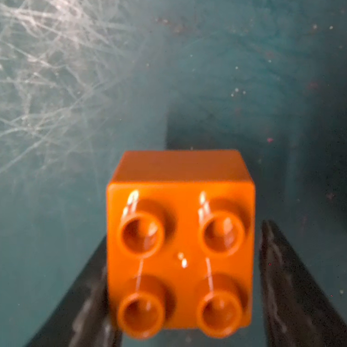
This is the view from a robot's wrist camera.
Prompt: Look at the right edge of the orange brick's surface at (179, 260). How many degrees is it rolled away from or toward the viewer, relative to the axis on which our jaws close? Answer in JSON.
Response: {"direction": "away", "degrees": 2}

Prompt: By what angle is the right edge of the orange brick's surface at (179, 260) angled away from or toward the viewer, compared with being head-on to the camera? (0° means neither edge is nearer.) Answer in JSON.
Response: {"direction": "away", "degrees": 1}

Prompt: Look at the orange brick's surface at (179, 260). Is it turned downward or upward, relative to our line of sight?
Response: down

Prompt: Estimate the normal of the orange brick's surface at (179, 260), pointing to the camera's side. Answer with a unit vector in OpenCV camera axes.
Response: x=-0.01, y=0.32, z=-0.95

